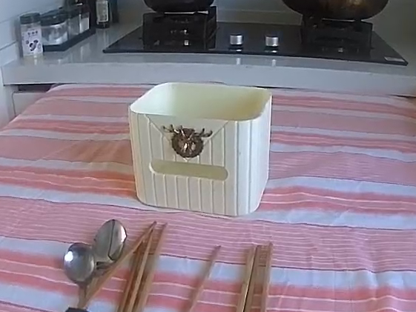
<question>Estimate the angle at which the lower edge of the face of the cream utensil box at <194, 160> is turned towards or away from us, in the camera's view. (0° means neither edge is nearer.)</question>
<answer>Away from us by 27 degrees</answer>
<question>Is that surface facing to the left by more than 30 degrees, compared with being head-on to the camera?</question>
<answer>No</answer>
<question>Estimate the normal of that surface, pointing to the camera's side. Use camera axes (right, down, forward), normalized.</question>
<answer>x=-0.27, y=0.43, z=-0.86</answer>
